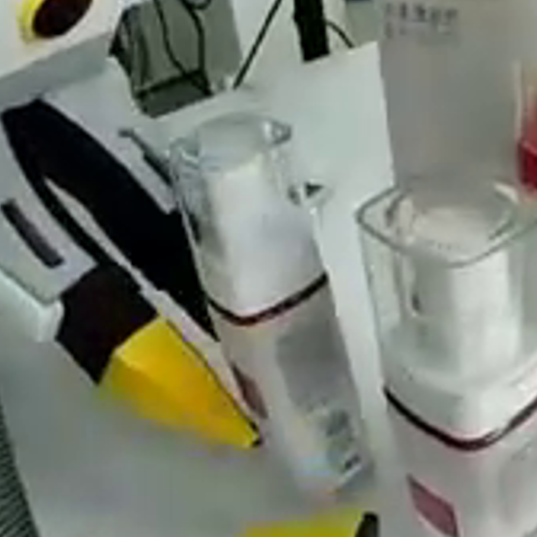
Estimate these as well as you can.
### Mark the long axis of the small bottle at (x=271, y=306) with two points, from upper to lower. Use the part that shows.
(x=224, y=115) and (x=331, y=494)

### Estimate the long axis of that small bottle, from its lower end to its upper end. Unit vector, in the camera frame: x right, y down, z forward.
(-0.21, -0.82, -0.52)

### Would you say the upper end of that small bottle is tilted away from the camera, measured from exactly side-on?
No.

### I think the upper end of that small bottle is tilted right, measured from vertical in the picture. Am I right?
No.

